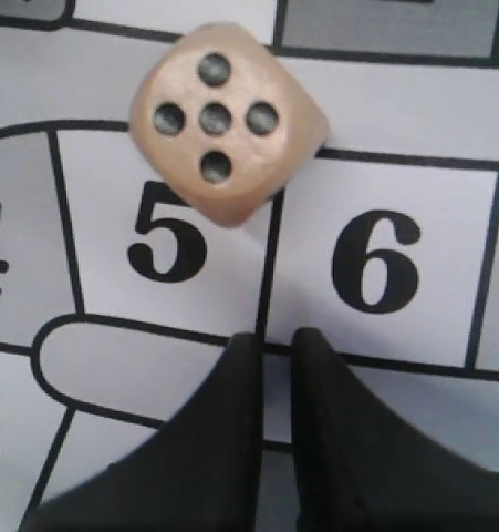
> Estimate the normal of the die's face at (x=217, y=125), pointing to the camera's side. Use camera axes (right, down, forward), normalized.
x=-0.12, y=0.13, z=-0.98
